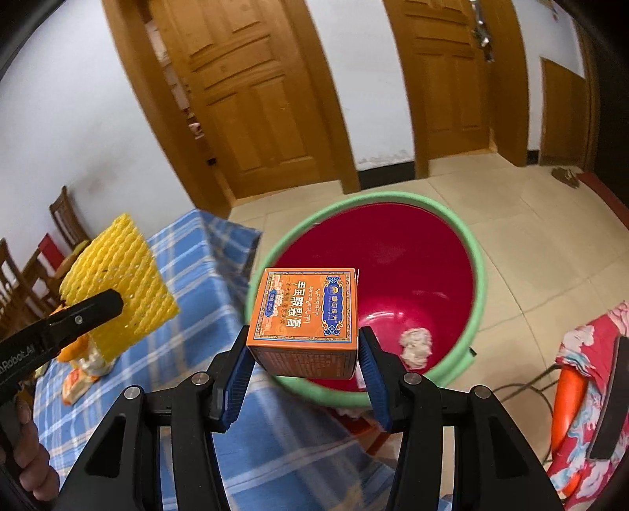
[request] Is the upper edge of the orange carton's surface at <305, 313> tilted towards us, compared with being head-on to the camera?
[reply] no
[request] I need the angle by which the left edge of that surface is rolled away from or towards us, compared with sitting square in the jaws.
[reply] away by 6°
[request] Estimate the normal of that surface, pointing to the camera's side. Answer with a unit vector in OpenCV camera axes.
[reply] (-0.08, -0.69, -0.71)
